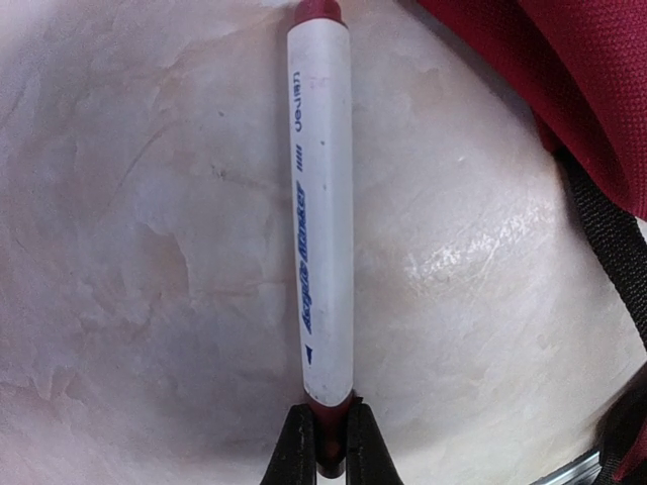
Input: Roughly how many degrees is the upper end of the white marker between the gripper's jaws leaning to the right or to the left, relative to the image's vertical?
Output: Left by 2 degrees
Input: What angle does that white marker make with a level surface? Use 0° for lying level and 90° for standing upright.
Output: 1 degree
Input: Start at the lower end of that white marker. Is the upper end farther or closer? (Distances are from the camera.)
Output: Closer
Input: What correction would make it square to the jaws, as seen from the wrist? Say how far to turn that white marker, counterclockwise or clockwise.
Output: 0 degrees
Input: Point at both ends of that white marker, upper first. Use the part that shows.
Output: (316, 0) and (330, 465)
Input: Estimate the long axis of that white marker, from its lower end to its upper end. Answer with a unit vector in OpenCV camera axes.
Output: (-0.03, -0.97, -0.26)
